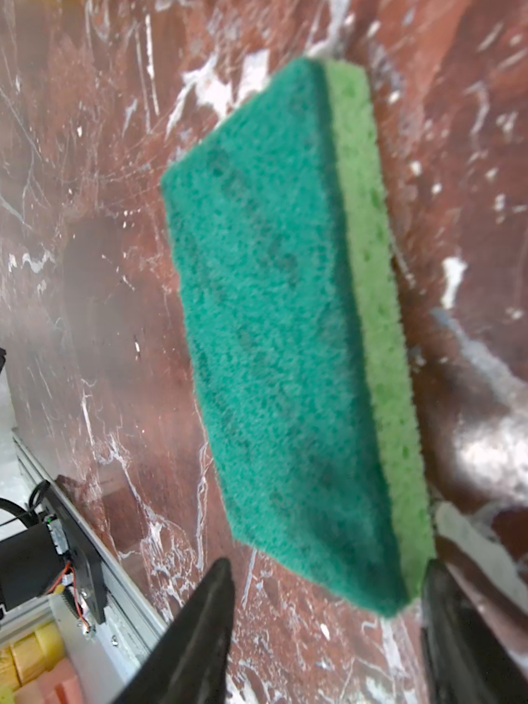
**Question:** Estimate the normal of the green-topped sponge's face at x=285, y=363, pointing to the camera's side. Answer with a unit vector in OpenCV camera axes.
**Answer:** [-0.78, 0.19, -0.59]

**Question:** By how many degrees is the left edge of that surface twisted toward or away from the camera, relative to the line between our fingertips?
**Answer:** away by 45 degrees

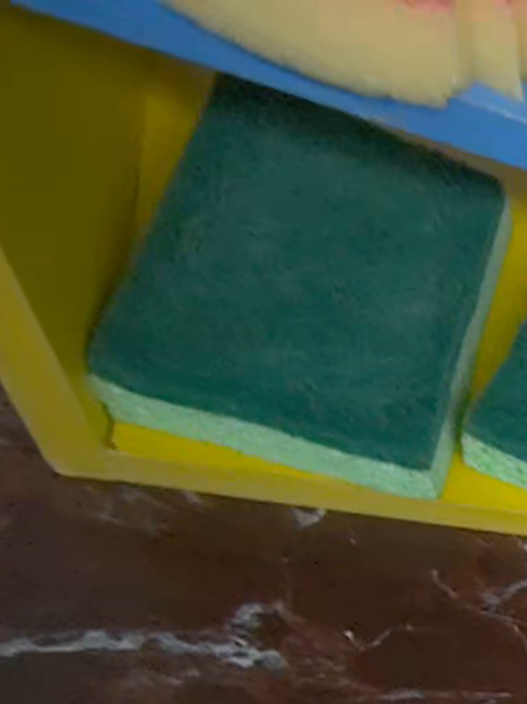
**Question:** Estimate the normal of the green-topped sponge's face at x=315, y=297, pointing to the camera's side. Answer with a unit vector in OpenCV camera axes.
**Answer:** [-0.07, -0.64, -0.77]

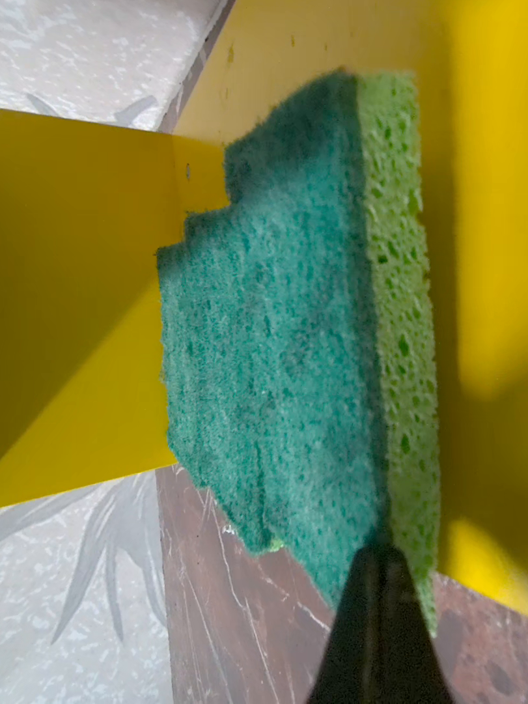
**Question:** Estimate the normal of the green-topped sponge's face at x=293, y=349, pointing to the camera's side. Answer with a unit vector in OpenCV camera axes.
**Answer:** [-0.92, 0.11, -0.37]

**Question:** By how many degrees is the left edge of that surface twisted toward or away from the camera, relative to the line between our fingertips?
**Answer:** away by 54 degrees

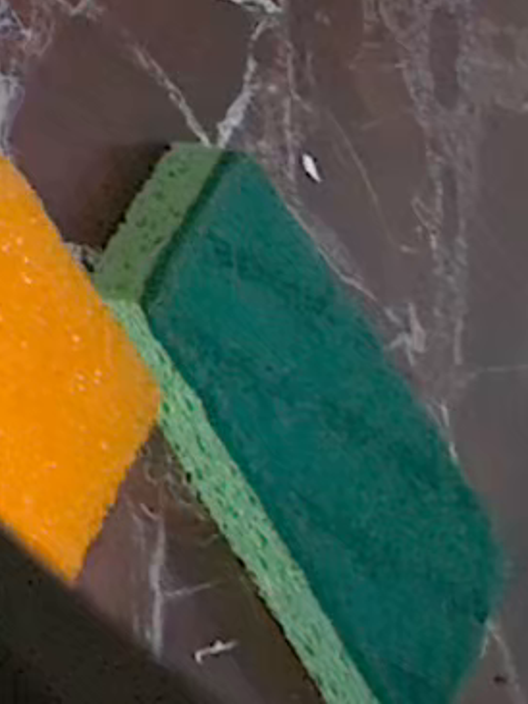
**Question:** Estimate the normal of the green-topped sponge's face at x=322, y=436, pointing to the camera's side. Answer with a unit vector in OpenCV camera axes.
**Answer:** [0.86, -0.03, -0.51]

